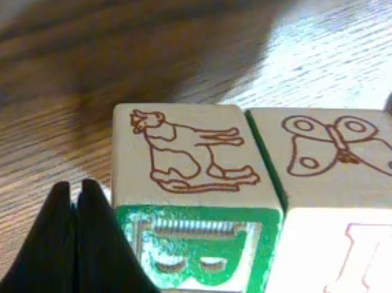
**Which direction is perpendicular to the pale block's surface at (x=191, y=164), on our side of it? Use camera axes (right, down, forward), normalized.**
[0.15, -0.72, -0.68]

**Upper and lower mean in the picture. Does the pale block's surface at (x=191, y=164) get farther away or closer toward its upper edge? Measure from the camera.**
farther away

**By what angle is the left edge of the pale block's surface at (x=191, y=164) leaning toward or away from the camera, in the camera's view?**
toward by 12 degrees

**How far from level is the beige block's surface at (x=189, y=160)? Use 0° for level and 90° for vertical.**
86 degrees

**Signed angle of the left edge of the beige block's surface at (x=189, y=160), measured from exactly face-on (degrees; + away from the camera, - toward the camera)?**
-11

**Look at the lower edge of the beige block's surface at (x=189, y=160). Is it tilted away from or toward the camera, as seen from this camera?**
toward

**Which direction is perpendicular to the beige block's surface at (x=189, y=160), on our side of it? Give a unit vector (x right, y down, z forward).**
[0.15, -0.72, -0.67]

